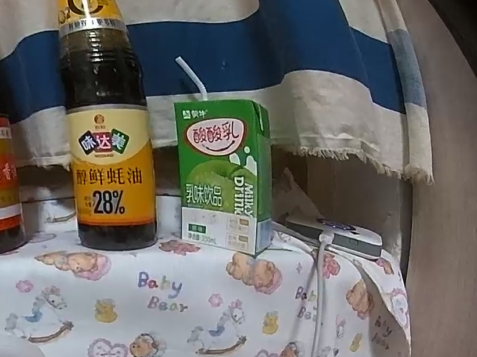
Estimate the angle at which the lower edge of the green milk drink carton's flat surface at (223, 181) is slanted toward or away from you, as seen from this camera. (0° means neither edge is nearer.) away by 1°
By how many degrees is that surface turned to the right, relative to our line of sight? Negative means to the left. -24
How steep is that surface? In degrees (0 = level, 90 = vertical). 90°
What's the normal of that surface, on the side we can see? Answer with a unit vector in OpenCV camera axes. (-0.36, 0.00, -0.93)
